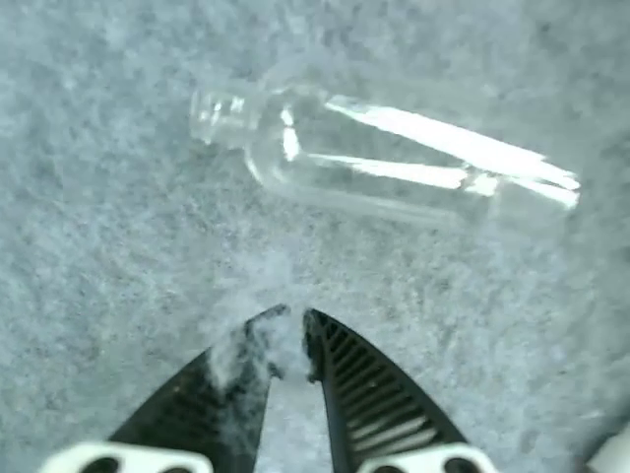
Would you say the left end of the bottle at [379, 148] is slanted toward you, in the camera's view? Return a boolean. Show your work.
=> Ends: left [191, 105]; right [580, 194]
Axis, right to left (right, down, forward): [-0.97, -0.18, -0.17]
Result: True
